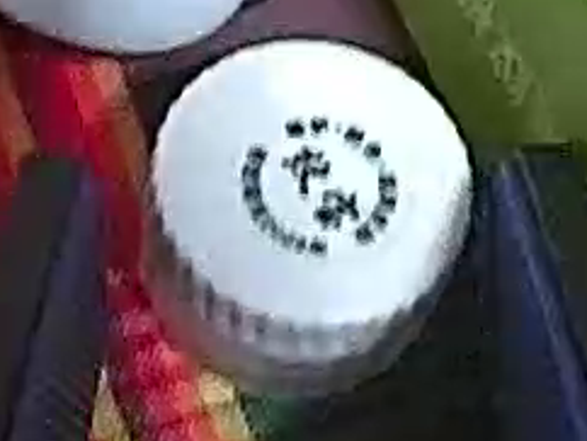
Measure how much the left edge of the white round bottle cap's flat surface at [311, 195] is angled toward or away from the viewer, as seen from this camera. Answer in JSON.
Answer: {"direction": "toward", "degrees": 6}
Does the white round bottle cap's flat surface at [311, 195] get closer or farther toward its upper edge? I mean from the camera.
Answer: Farther.
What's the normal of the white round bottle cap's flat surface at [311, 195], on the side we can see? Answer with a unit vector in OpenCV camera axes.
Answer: x=0.09, y=-0.40, z=-0.91
